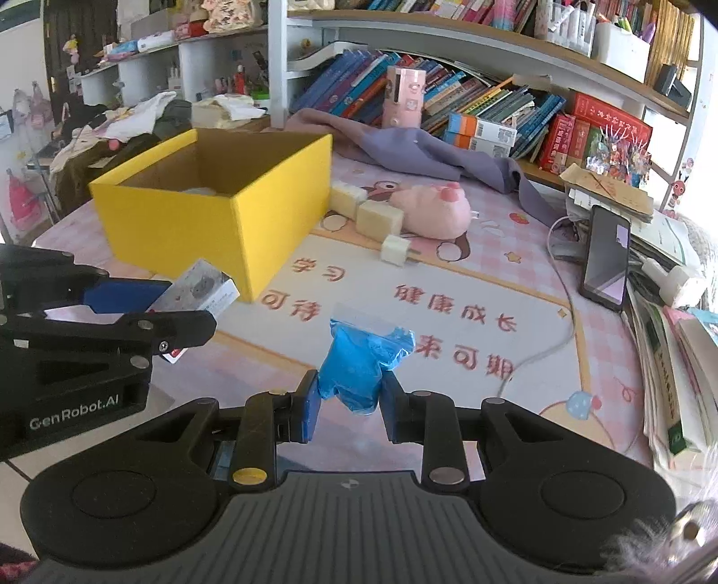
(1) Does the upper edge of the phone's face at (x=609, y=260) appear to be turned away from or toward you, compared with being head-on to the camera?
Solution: away
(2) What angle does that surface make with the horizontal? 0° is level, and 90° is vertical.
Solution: 29°
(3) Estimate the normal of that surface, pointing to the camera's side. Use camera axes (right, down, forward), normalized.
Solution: x=-0.20, y=-0.38, z=-0.90
